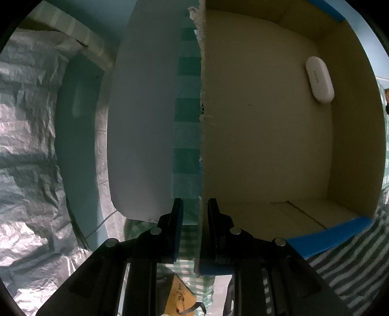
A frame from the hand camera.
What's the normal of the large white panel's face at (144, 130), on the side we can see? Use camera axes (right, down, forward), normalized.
[-0.03, 0.08, -1.00]
